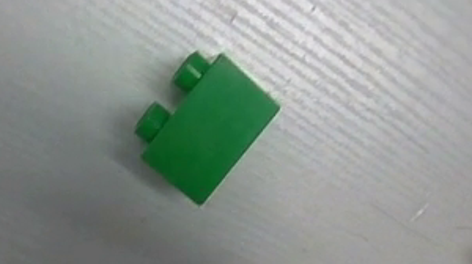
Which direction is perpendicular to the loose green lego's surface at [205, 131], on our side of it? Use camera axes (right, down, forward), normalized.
x=0.08, y=0.06, z=-1.00
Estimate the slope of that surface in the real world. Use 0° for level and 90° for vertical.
3°
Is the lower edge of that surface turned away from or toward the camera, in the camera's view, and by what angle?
3° away from the camera
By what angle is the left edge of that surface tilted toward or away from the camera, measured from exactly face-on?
2° toward the camera
